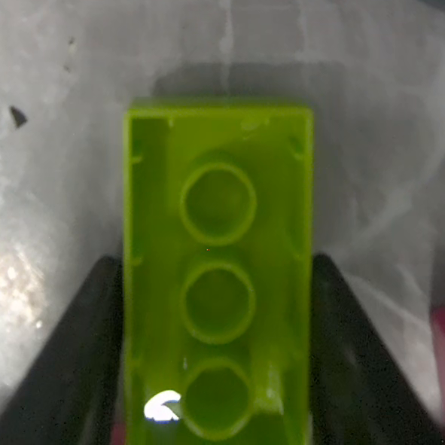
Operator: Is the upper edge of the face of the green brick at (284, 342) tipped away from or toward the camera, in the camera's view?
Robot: Toward
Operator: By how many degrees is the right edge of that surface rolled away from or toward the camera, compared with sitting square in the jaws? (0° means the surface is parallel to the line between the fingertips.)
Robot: 0 degrees
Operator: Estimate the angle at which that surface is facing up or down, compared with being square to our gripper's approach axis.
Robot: 26 degrees up
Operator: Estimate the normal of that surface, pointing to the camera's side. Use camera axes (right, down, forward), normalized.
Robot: [0.01, 0.40, -0.92]
